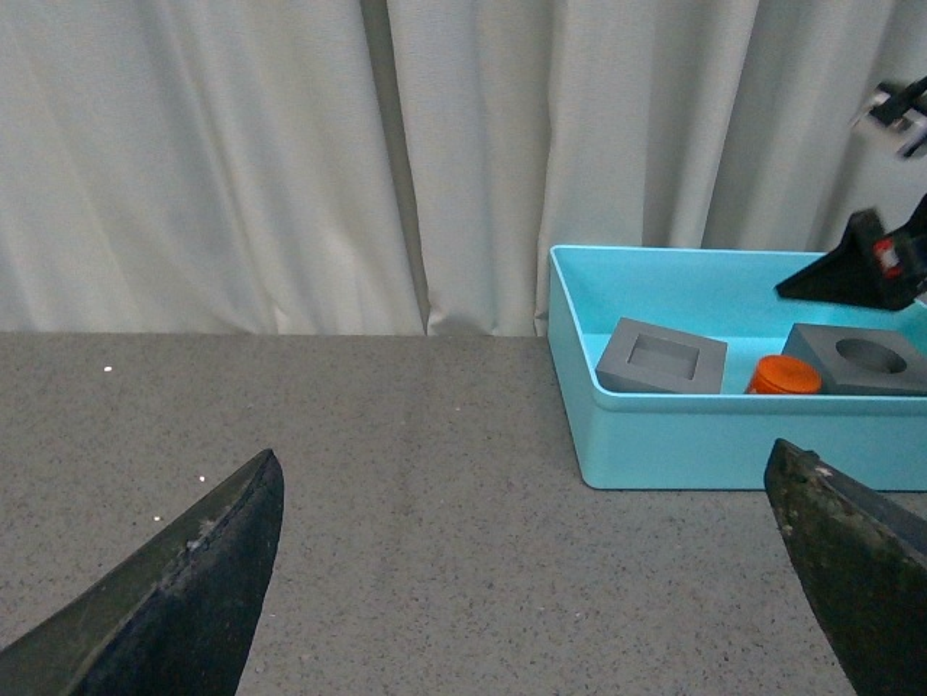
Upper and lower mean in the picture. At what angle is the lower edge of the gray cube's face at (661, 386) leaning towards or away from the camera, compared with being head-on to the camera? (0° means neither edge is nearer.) Towards the camera by 56 degrees
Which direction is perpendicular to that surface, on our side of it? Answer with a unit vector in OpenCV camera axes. x=0.07, y=-0.84, z=-0.54
